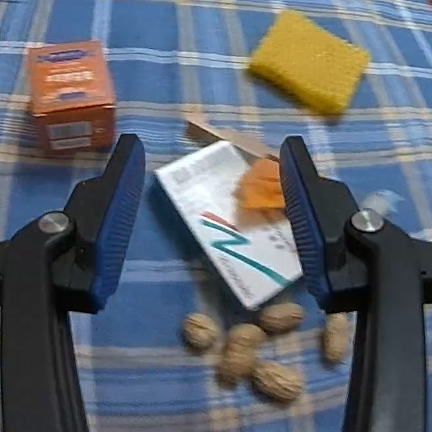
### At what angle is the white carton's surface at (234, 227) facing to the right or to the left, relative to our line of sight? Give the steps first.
Normal (right, down, forward): (0.19, -0.35, -0.92)
Result: 14 degrees right.

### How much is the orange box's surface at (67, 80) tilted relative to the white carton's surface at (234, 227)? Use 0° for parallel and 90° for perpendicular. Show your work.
Normal (right, down, forward): (0.22, -0.34, -0.92)
Other normal: (0.19, -0.35, -0.92)
Result: 2 degrees.

